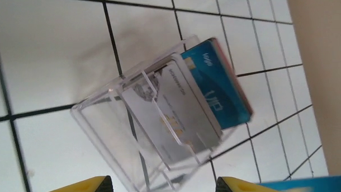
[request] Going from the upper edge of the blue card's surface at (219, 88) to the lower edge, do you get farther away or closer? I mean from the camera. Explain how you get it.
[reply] Normal (right, down, forward): x=-0.09, y=0.24, z=-0.97
Result: Farther away.
